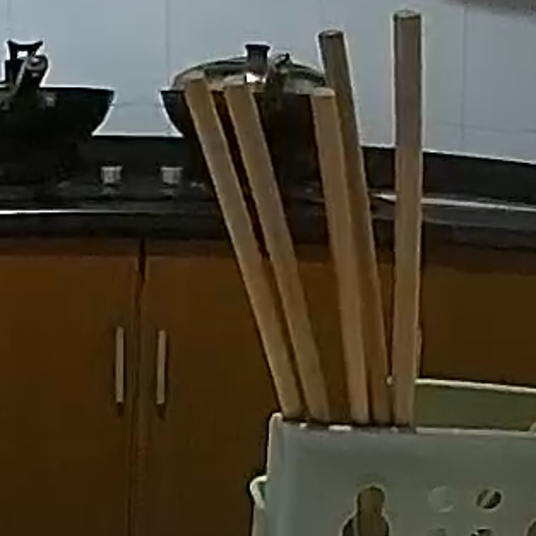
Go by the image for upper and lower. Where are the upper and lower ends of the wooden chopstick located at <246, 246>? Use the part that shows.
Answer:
<190, 74> and <297, 420>
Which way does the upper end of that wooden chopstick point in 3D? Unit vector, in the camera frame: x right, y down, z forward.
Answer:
x=-0.24, y=-0.83, z=-0.50
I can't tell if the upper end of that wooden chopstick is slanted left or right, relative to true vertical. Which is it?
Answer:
left
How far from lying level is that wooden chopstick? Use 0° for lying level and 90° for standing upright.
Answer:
60°
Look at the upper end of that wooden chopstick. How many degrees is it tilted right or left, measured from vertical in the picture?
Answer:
left by 17°
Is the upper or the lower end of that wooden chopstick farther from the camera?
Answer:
lower
